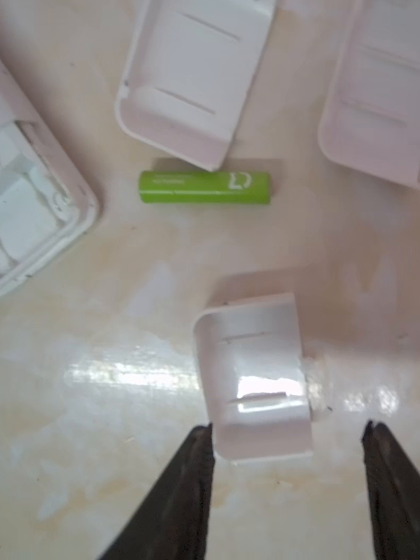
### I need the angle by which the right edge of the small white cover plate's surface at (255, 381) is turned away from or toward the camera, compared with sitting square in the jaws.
3° toward the camera

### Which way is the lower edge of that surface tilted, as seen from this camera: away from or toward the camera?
away from the camera

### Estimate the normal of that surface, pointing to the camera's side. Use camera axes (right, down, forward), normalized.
(-0.24, 0.25, -0.94)

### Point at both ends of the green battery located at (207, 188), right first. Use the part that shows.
(271, 190) and (138, 186)

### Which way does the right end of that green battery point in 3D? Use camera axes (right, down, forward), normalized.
(0.97, 0.04, -0.23)

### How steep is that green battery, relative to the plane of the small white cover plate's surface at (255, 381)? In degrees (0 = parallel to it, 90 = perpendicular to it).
0°

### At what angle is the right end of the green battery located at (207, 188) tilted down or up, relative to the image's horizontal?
2° down

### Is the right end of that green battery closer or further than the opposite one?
closer

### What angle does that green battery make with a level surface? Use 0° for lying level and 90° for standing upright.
0°

